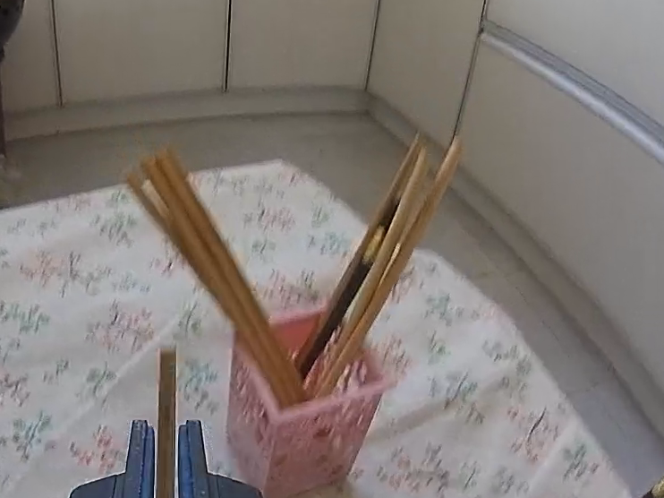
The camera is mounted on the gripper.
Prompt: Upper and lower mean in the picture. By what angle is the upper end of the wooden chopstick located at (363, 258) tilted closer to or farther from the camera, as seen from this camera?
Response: 3° closer to the camera

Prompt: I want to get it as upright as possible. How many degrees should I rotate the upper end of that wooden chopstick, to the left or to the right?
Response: turn it 13° to the left

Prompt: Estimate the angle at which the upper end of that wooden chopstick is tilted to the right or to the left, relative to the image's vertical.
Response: 27° to the right

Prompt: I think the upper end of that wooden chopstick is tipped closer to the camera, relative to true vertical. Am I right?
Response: no

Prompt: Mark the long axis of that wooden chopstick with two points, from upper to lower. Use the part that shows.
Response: (421, 137) and (300, 376)

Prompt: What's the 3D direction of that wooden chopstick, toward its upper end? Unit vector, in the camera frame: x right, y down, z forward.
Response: x=0.46, y=-0.89, z=-0.07

